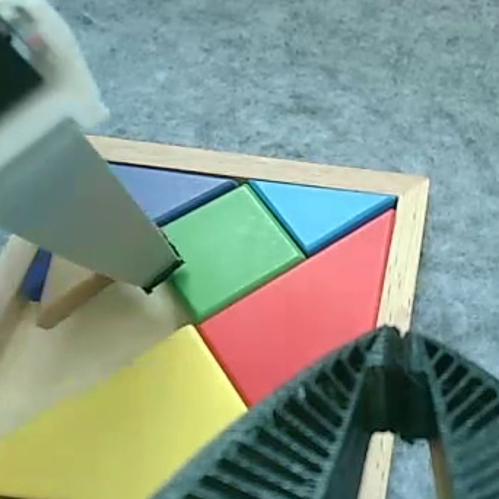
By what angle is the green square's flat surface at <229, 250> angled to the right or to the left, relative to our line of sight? Left by 13 degrees
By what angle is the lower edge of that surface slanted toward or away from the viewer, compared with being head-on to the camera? Toward by 33 degrees
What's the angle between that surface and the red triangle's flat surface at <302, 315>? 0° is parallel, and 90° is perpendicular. 1 degree
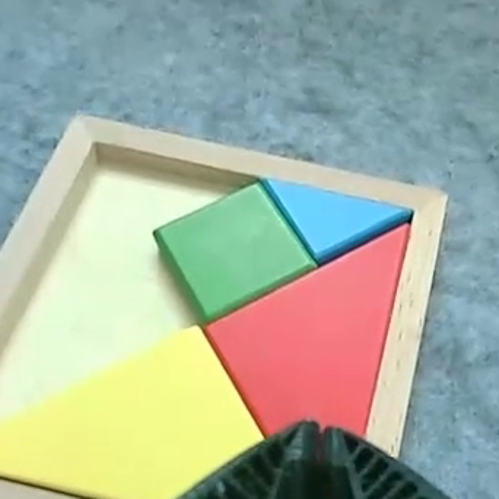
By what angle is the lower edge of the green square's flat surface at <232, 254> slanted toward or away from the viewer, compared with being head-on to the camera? Toward by 33 degrees
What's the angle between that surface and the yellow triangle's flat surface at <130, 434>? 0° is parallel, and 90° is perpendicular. 1 degree
